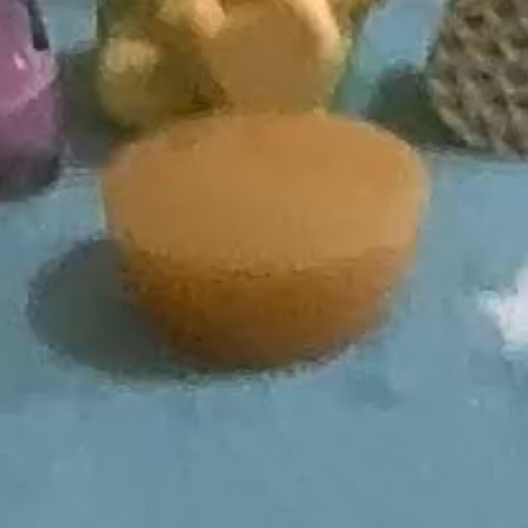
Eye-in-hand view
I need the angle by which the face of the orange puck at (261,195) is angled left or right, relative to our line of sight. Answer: 2 degrees left
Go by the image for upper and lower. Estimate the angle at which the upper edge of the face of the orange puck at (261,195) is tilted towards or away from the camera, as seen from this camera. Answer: 59 degrees away
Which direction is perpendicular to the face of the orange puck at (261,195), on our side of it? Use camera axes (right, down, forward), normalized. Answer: x=-0.02, y=-0.83, z=-0.55
